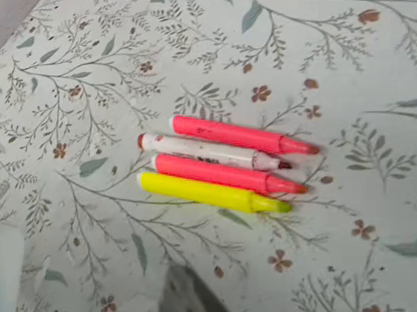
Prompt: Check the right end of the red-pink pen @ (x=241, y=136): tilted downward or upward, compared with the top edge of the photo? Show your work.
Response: Ends: right (x=319, y=152); left (x=171, y=123)
Result: Down

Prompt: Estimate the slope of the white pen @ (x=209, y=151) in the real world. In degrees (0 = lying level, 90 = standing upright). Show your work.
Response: Ends: right (x=288, y=165); left (x=137, y=139)
Axis, left to right (right, down, forward): x=0.90, y=0.11, z=-0.43
Up: x=-0.36, y=-0.51, z=-0.78
Result: 3°

